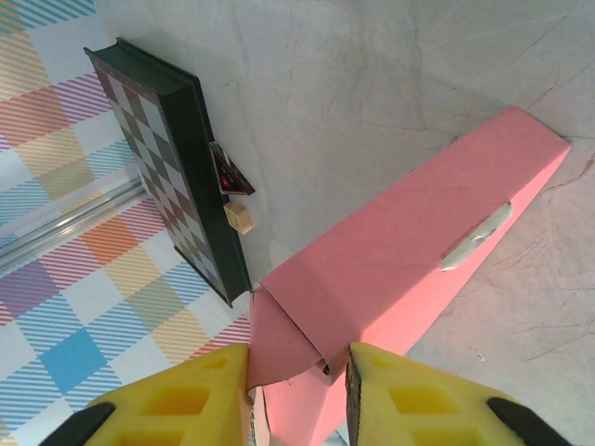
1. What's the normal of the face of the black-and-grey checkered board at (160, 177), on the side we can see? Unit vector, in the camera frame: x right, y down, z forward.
x=-0.72, y=0.52, z=-0.45
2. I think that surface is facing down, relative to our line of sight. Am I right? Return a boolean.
true
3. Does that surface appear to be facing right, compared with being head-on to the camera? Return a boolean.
false
